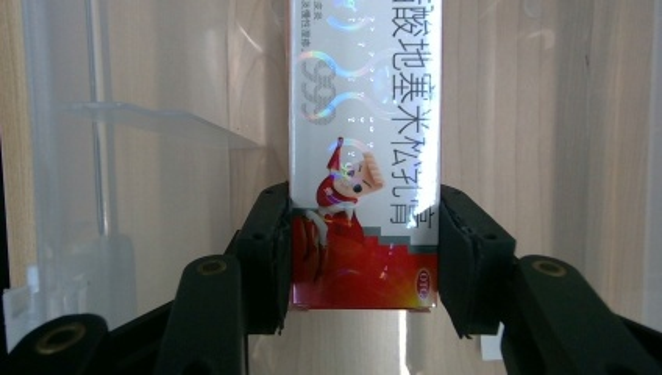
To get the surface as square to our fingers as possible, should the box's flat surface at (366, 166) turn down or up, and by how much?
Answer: turn it down by 16°
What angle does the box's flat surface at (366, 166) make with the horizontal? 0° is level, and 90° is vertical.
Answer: 4°
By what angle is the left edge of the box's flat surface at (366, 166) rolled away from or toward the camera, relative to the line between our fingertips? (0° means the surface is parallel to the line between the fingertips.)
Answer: away by 3°
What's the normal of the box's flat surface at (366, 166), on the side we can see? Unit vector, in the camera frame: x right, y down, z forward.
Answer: [-0.05, 0.04, -1.00]
